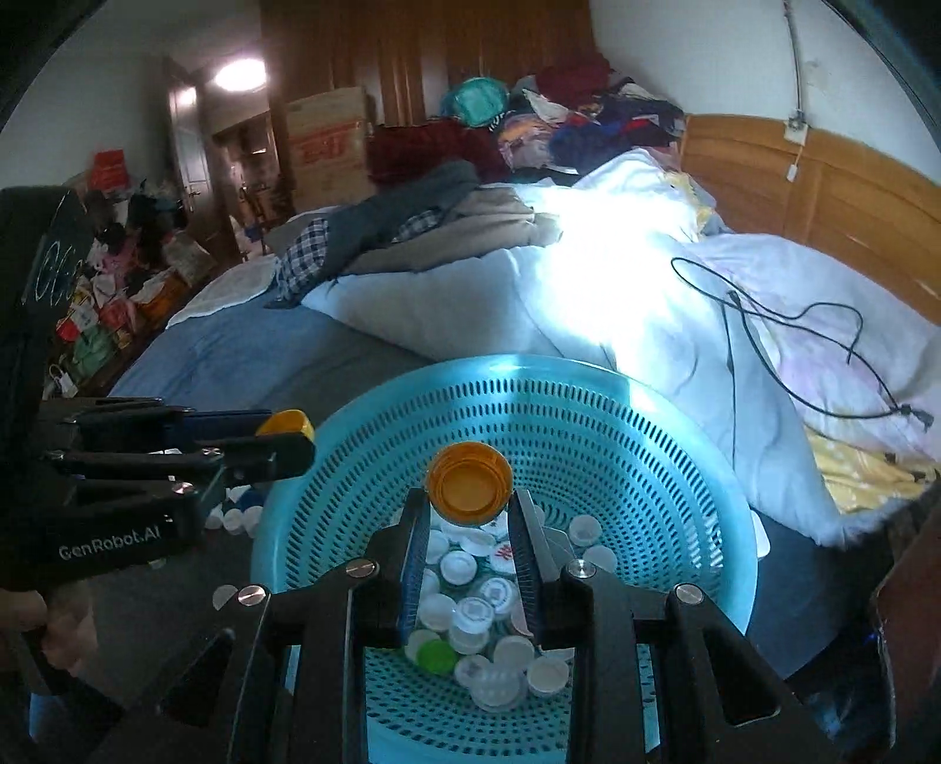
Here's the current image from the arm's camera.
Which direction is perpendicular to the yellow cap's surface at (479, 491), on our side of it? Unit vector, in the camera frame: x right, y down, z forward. x=0.04, y=-0.50, z=-0.86
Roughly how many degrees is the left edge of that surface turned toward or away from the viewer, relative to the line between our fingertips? toward by 1°
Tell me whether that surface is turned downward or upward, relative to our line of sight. up
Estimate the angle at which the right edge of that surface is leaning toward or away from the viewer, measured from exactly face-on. away by 4°
